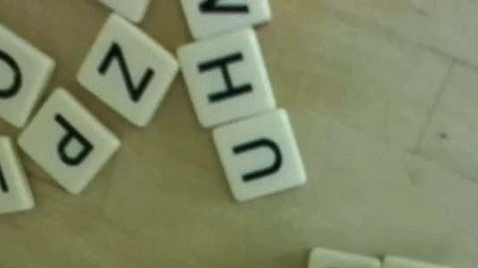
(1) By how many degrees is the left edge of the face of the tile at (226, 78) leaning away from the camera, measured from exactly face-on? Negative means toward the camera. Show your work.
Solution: Normal (right, down, forward): [-0.23, 0.11, -0.97]
Result: 14
